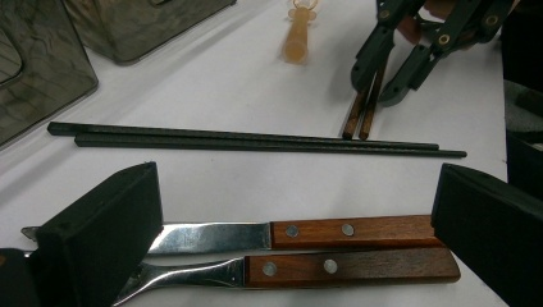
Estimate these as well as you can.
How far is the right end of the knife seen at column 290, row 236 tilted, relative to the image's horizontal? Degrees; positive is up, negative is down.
2
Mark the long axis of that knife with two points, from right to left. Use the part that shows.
column 439, row 231 and column 149, row 240
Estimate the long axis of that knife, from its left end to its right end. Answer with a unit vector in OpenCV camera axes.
(1.00, -0.01, 0.06)
